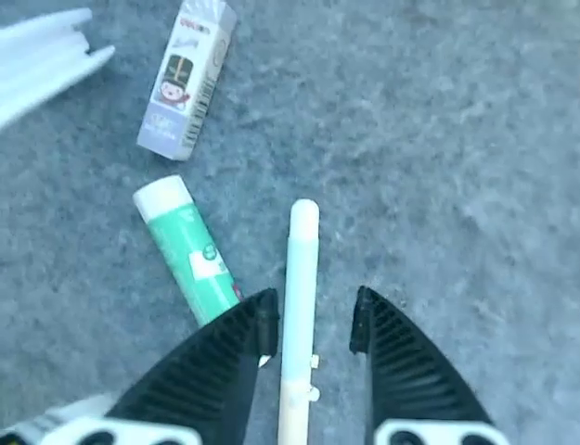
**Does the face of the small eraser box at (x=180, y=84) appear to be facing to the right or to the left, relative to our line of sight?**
left

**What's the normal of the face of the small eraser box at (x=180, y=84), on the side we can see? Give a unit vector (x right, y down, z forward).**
x=-0.10, y=0.05, z=-0.99

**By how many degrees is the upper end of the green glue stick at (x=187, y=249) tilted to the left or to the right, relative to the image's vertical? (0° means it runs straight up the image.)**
28 deg left

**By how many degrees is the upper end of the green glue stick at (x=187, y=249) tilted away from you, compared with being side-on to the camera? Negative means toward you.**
4

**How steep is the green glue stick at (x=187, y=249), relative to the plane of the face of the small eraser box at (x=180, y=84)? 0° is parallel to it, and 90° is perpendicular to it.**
0 deg

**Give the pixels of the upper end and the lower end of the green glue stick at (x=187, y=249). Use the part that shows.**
(x=151, y=182) and (x=222, y=314)

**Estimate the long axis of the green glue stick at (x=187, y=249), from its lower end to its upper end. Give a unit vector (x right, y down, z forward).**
x=-0.47, y=-0.88, z=0.01

